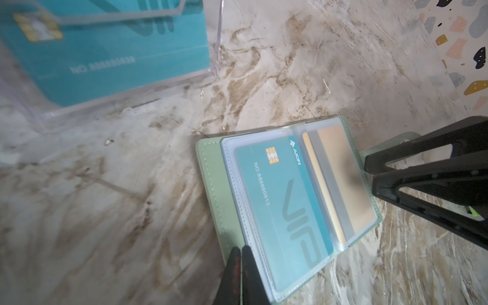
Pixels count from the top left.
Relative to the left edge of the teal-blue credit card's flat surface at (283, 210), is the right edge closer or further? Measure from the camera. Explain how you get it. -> Normal (right, down, forward): [0.42, -0.29, -0.86]
Result: Further.
